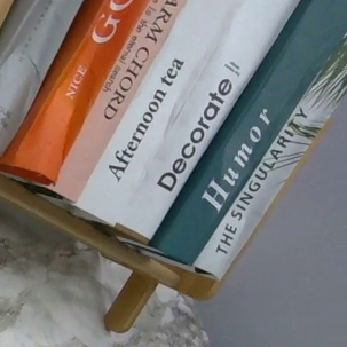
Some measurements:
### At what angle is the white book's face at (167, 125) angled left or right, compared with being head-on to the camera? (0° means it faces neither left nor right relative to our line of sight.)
41 degrees right.

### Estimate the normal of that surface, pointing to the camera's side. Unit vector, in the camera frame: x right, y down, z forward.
(0.66, 0.12, -0.74)

